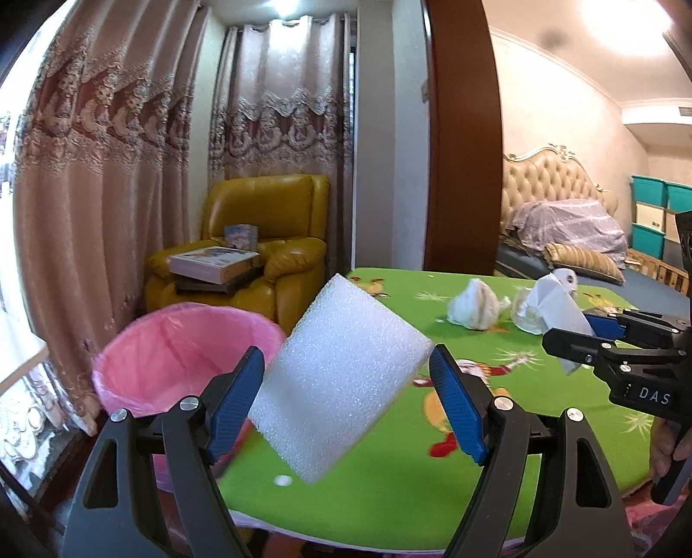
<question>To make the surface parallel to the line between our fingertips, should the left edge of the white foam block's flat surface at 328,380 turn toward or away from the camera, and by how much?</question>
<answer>Turn it toward the camera by 18 degrees</answer>
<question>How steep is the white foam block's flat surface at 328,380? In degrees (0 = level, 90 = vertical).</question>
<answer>52 degrees</answer>
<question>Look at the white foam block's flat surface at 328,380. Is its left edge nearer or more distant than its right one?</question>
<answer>More distant</answer>
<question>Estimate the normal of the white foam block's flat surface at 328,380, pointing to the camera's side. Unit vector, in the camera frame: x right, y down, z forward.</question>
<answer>[-0.30, -0.34, -0.89]</answer>
